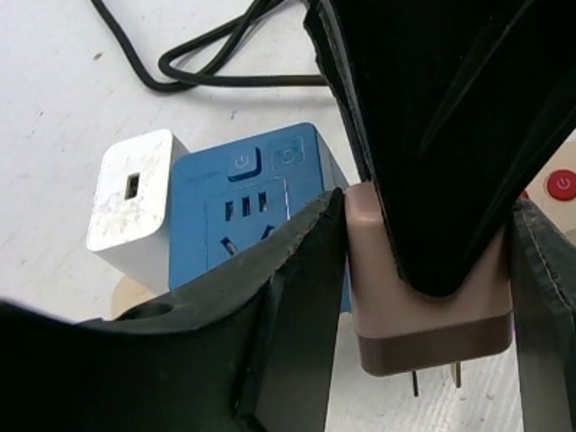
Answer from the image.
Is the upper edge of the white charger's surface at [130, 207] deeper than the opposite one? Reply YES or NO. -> YES
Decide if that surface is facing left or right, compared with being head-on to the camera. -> left
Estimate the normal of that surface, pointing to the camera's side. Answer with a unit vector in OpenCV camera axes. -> [-0.39, -0.51, -0.77]
